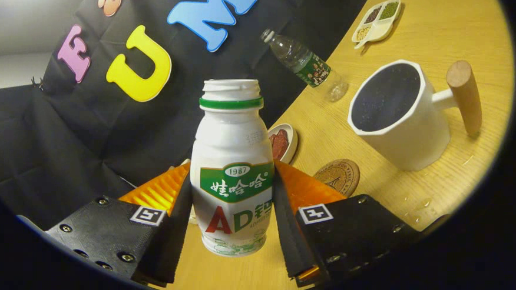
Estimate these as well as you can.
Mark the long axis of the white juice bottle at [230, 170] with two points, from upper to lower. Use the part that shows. [227, 79] and [235, 256]
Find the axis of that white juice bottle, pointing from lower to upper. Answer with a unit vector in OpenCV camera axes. (-0.02, -0.97, -0.22)
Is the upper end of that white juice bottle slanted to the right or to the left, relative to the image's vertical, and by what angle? 3° to the left
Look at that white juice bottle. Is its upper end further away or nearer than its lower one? Nearer
